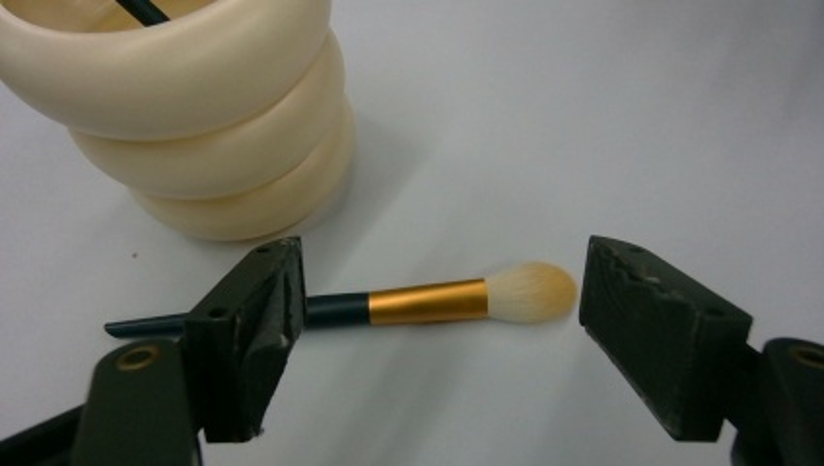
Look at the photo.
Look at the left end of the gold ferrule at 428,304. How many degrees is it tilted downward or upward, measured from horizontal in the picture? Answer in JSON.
{"direction": "down", "degrees": 6}

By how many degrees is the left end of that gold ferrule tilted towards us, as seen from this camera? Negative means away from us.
0

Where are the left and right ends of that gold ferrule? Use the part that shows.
369,310 and 486,298

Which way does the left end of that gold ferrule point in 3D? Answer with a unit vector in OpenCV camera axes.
(-0.99, 0.11, 0.02)

